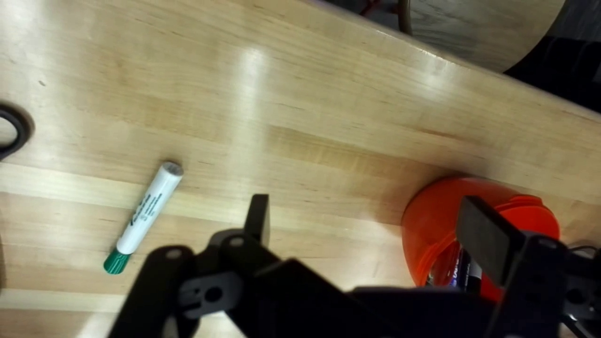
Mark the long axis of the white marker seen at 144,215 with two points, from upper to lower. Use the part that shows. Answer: 175,163 and 109,274
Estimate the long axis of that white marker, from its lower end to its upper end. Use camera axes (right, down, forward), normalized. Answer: (0.57, -0.76, -0.31)
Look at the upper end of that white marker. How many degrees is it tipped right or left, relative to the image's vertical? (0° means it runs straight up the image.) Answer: right by 31 deg
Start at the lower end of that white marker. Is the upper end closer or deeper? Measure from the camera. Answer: closer
